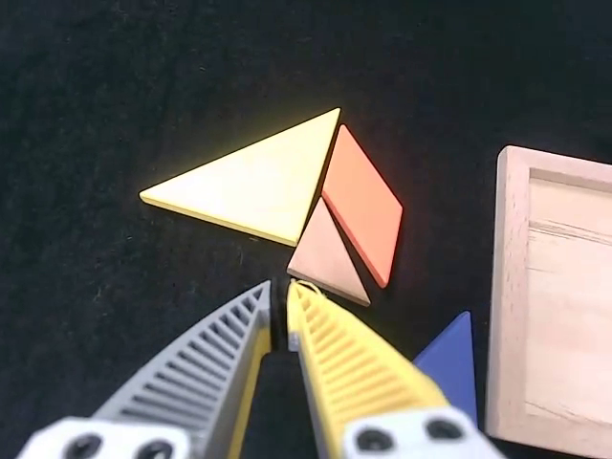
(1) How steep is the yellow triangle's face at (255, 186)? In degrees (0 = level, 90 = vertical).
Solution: 2°
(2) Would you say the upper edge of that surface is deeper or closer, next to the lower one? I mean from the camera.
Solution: deeper
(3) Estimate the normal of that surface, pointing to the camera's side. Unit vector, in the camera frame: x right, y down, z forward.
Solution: x=0.04, y=-0.37, z=-0.93
